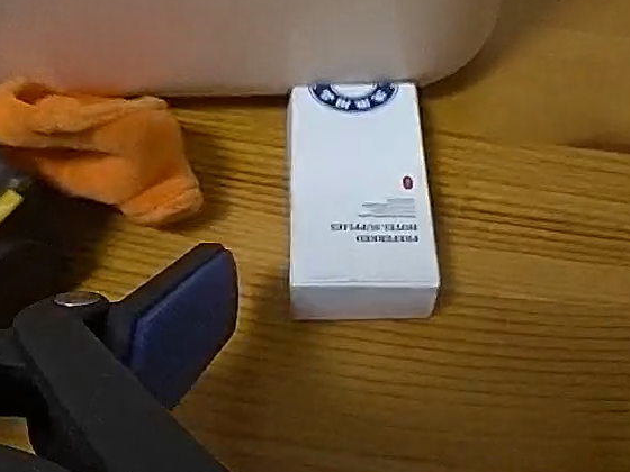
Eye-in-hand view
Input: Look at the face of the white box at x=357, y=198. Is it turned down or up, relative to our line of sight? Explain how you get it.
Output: Normal (right, down, forward): x=-0.01, y=-0.58, z=-0.81
Result: Up
